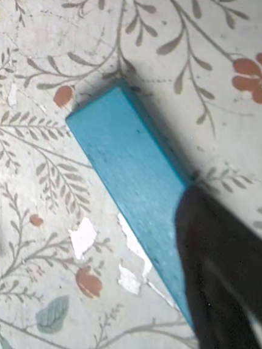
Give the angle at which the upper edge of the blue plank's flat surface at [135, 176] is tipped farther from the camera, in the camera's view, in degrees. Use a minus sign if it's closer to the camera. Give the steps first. Normal (right, down, forward): [-0.15, 0.36, -0.92]
Result: -22
